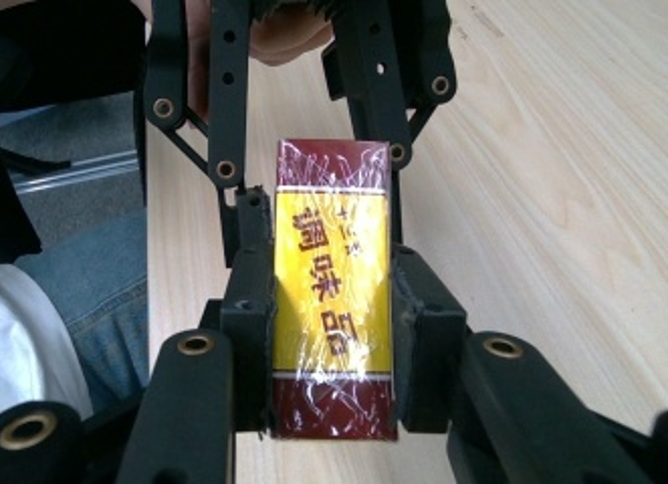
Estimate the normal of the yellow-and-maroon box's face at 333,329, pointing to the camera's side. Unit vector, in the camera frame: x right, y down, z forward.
x=0.10, y=-0.25, z=-0.96
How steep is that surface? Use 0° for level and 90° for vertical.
21°
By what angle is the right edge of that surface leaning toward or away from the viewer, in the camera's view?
Away from the viewer by 6°
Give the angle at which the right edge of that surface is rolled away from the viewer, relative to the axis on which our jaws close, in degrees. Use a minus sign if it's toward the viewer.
-1
